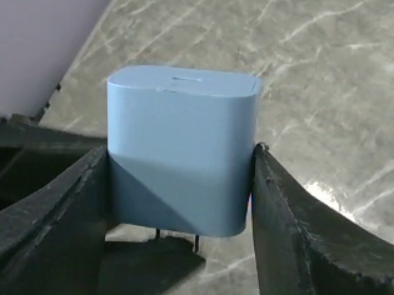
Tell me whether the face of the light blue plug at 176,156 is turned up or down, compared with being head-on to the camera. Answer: Down.
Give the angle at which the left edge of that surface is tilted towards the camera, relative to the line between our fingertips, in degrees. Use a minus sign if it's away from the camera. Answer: -10
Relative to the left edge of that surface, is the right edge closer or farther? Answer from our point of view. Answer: Closer.
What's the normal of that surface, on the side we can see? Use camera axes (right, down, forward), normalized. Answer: x=-0.18, y=0.33, z=-0.92
